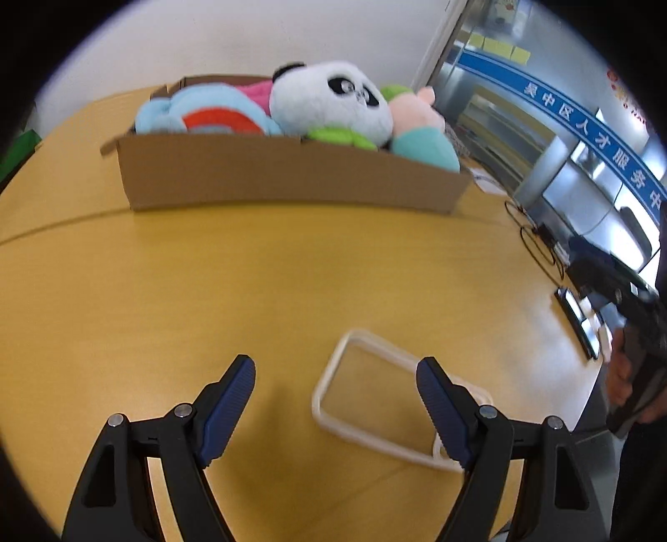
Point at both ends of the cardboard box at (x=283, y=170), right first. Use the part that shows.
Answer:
(x=467, y=199) and (x=99, y=183)
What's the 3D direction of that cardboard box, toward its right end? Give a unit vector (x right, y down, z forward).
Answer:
(0.89, -0.07, 0.46)
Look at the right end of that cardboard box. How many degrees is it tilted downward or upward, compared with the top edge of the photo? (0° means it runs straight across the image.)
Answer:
3 deg downward
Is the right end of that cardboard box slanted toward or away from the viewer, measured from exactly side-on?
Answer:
away from the viewer
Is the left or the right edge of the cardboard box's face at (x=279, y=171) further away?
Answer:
the right edge
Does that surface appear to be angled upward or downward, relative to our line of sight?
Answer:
downward
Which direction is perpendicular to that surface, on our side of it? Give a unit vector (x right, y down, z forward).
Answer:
(0.31, 0.83, -0.47)
